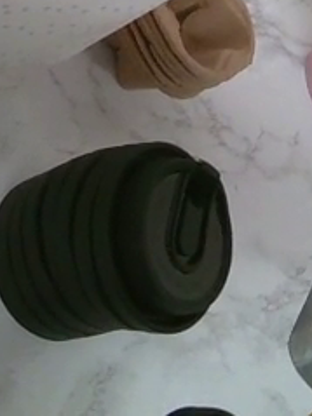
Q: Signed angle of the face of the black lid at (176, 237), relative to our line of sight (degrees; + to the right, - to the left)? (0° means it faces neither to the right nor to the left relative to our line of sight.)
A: 50
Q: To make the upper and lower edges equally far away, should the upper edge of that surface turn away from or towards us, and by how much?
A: turn it towards us by 4 degrees
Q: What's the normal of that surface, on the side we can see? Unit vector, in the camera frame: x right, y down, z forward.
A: x=0.75, y=-0.07, z=-0.66
